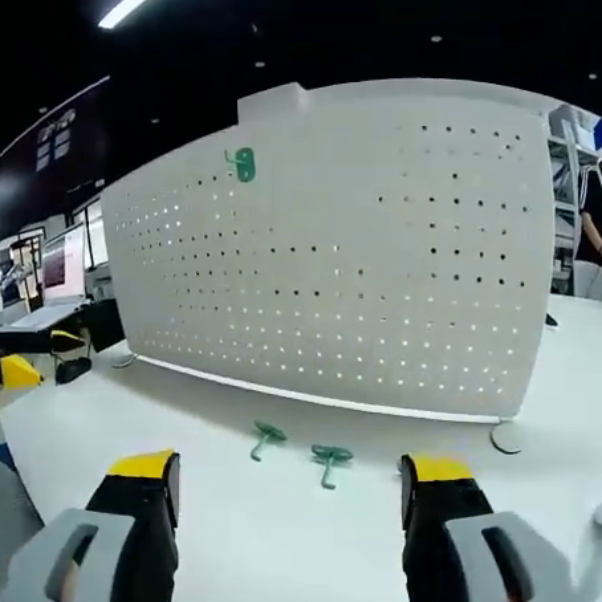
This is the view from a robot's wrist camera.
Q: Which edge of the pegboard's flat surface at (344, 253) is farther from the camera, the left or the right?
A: The left edge.
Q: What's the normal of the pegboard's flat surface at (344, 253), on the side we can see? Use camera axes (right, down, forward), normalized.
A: x=-0.39, y=0.28, z=-0.88
